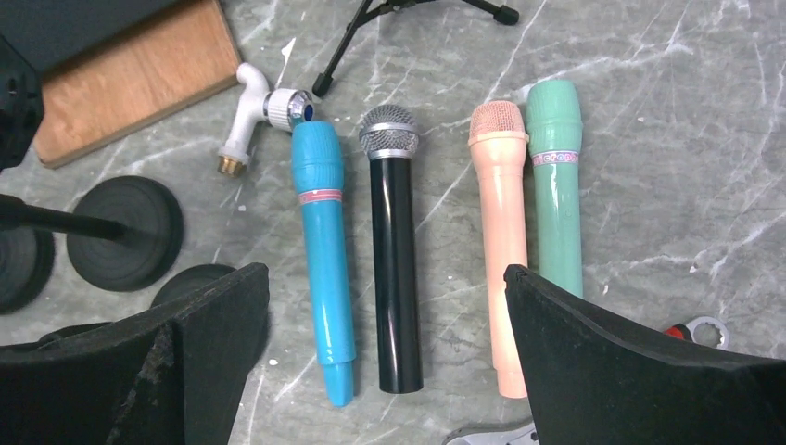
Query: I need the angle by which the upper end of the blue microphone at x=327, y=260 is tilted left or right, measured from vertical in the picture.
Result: 5° left
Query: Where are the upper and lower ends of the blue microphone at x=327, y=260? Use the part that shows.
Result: x=315, y=120 and x=341, y=406
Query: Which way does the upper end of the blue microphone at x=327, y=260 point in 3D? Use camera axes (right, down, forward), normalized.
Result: x=-0.11, y=-0.99, z=0.09
